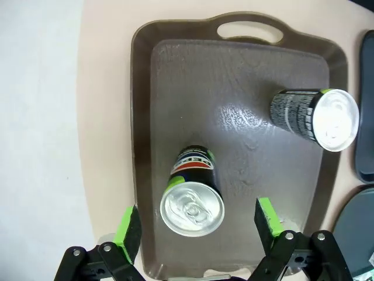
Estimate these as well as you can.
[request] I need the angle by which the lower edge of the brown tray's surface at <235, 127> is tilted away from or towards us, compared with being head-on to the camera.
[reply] away by 10 degrees
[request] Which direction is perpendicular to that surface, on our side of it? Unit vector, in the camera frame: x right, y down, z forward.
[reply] [-0.04, 0.23, -0.97]
